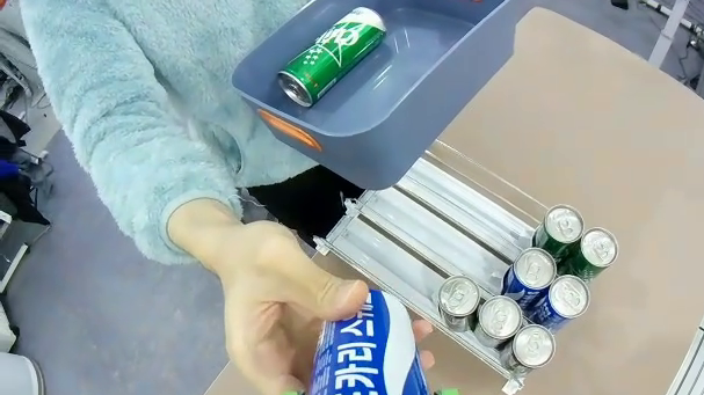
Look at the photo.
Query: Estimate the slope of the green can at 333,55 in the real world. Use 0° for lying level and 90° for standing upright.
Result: 1 degree
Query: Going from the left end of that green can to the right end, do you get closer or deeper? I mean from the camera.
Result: Deeper
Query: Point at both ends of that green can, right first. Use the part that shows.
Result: 380,17 and 288,95
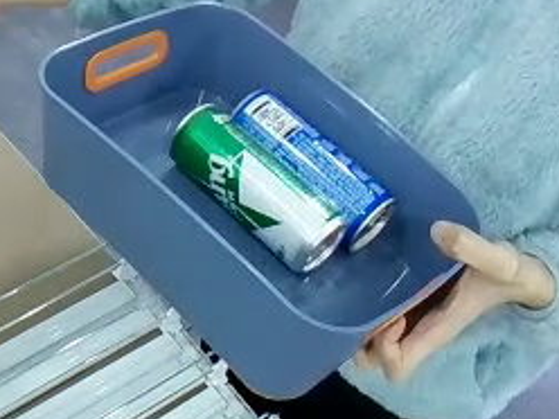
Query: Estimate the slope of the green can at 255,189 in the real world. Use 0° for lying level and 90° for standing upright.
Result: 2 degrees
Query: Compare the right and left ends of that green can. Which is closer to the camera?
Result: Right
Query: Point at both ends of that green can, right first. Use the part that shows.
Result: 330,255 and 179,125
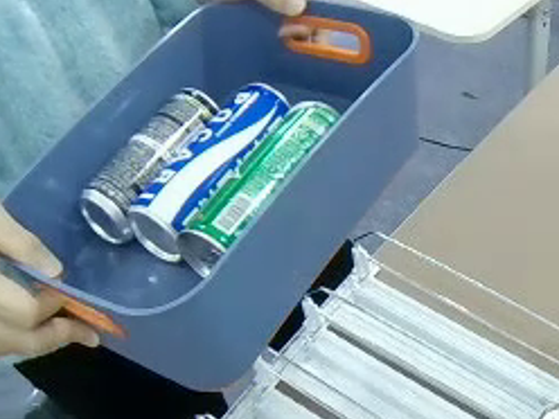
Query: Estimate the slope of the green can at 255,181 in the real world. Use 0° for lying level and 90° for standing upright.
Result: 3 degrees
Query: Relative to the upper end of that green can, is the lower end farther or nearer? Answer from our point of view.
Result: Nearer
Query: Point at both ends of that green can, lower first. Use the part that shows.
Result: 188,264 and 325,101
